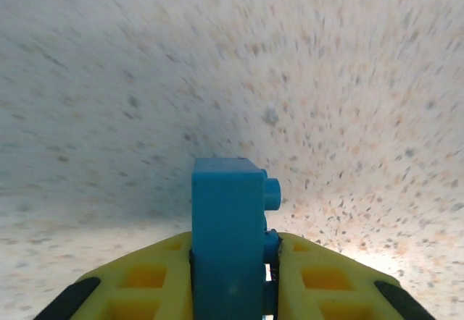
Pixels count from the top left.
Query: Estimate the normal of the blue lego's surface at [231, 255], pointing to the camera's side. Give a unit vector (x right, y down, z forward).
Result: (0.10, 0.15, -0.98)
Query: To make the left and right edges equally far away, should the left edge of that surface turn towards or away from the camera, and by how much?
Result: Turn it away from the camera by 6°.
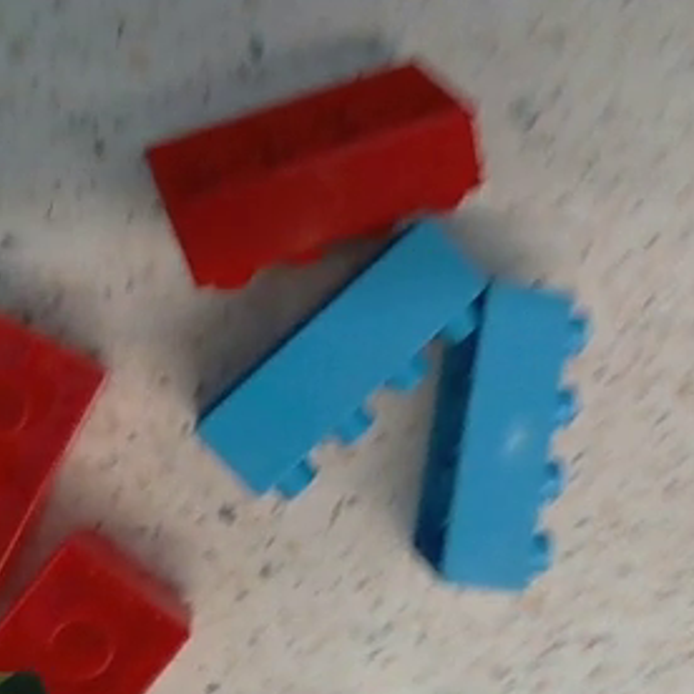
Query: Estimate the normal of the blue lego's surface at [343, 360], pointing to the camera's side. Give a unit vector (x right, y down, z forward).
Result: (0.12, 0.02, -0.99)
